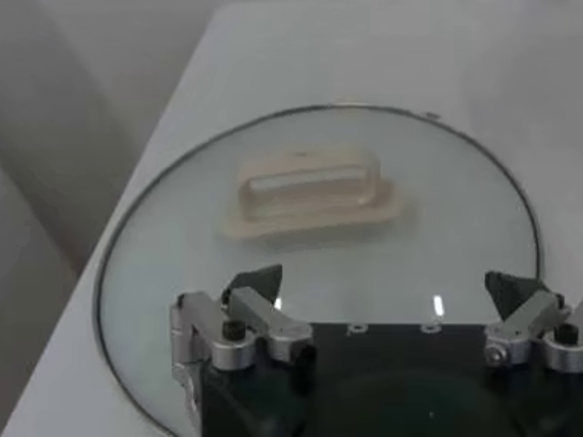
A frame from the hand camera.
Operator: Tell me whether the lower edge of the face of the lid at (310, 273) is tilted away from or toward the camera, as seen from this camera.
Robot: toward the camera
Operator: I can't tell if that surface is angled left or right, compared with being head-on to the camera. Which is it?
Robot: left
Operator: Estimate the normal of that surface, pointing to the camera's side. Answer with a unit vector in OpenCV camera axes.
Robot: x=-0.14, y=-0.67, z=-0.73
